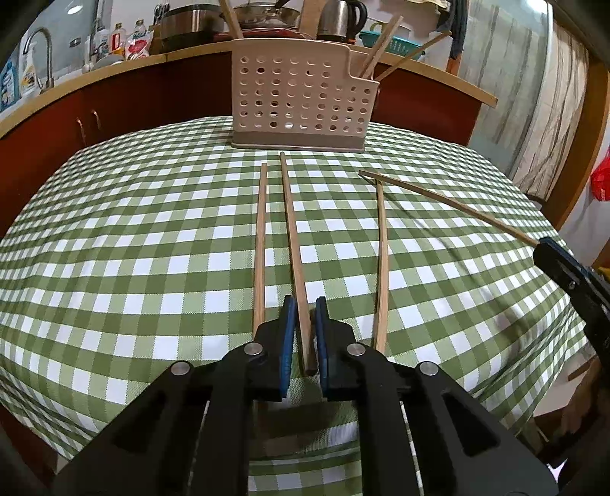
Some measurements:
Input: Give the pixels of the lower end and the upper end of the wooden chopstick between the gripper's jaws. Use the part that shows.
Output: (312, 374) and (282, 152)
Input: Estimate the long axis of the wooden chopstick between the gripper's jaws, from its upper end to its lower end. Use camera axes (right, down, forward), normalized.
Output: [0.12, 0.72, -0.68]
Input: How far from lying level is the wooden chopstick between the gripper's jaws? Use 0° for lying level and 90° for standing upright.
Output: 0 deg
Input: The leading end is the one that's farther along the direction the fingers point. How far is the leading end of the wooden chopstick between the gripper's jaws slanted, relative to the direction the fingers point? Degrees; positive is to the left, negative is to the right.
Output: 8
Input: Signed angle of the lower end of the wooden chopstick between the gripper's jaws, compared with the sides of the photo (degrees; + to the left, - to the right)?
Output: -8
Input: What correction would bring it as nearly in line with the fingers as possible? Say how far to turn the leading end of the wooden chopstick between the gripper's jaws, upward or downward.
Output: turn it down by 31 deg
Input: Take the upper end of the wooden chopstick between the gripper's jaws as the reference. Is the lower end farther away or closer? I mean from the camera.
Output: closer
